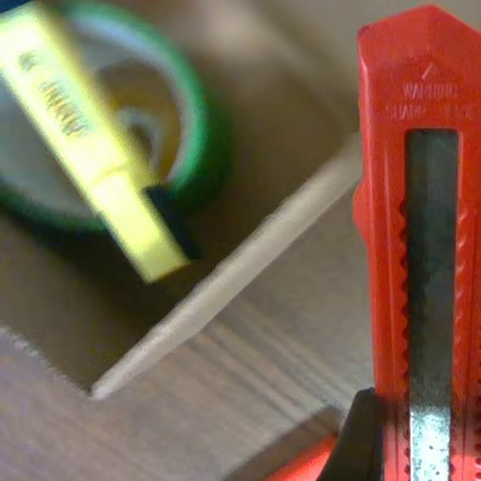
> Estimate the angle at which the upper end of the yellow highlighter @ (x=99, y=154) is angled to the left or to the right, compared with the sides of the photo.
Left by 32°
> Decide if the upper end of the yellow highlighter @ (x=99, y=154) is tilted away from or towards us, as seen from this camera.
Away
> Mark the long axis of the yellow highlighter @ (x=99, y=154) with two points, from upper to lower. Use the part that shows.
(x=1, y=0) and (x=171, y=272)
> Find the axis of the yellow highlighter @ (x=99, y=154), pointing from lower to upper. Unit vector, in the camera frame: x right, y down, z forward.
x=-0.47, y=-0.88, z=0.10
